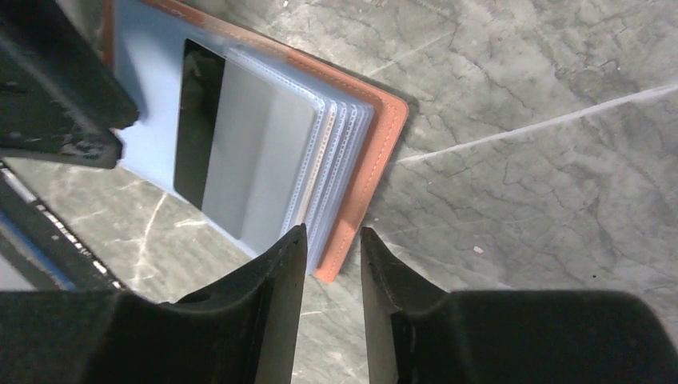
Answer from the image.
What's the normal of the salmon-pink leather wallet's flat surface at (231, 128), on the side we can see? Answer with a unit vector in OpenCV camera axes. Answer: (-0.48, 0.33, -0.81)
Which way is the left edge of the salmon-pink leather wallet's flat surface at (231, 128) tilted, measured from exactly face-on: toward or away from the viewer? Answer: Away
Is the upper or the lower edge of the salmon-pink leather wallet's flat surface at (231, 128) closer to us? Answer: Upper
